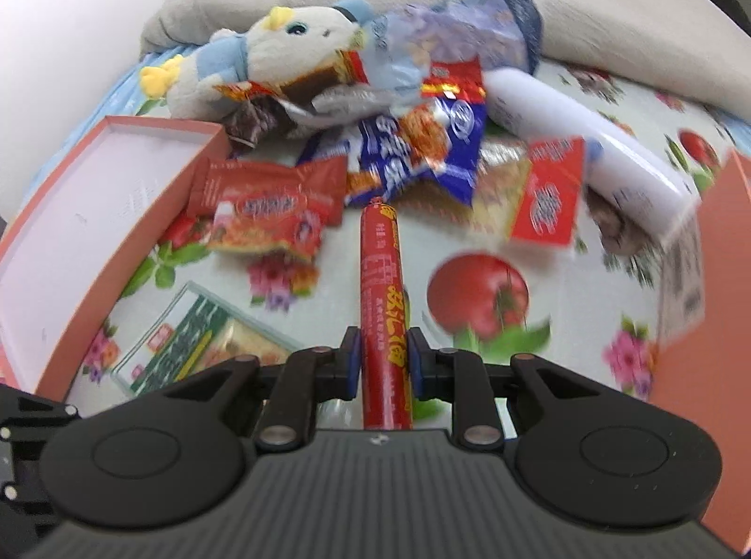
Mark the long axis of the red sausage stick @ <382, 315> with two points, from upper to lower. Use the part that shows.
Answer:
<376, 200> and <389, 430>
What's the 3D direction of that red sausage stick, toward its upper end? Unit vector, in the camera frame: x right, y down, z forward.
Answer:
x=-0.03, y=-0.80, z=0.59
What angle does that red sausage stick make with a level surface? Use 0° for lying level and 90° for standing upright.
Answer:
8 deg
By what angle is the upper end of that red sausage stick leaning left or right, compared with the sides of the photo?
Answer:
3 deg left
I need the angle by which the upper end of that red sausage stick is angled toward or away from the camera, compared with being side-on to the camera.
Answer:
34 deg away
